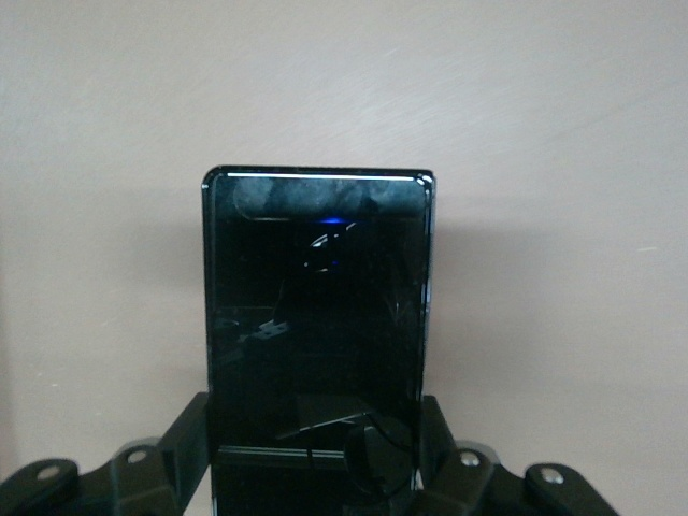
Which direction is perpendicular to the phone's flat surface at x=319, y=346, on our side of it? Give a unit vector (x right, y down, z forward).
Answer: x=-0.03, y=0.16, z=-0.99
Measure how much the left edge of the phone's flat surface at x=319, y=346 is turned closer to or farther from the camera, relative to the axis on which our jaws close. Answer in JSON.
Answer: {"direction": "farther", "degrees": 2}
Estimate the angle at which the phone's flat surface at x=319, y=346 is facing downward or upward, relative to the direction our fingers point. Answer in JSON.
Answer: {"direction": "down", "degrees": 3}
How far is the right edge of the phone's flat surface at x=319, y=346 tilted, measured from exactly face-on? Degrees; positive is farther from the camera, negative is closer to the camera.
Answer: -5
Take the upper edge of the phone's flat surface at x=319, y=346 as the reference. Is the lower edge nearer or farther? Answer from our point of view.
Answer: farther
